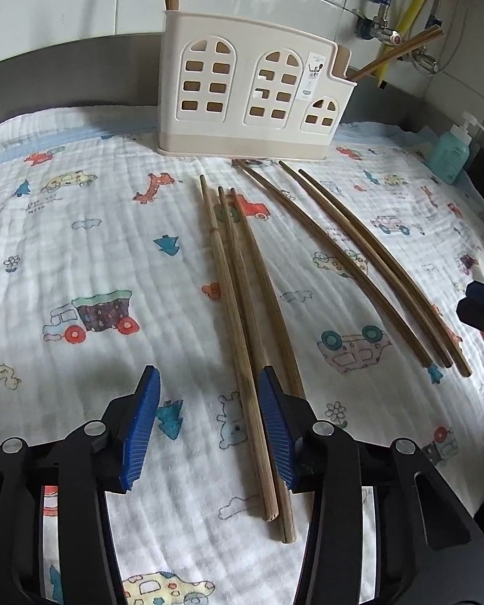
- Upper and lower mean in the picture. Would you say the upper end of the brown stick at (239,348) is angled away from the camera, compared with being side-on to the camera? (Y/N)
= Y
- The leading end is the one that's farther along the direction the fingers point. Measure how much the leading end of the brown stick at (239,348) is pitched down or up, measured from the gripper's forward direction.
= Up by 44°
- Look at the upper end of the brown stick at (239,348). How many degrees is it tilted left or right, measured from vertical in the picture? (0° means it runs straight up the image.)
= Left by 12°
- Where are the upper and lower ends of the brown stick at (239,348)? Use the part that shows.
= (201,174) and (272,520)
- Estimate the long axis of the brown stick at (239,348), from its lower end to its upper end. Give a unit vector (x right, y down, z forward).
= x=-0.20, y=-0.85, z=0.48
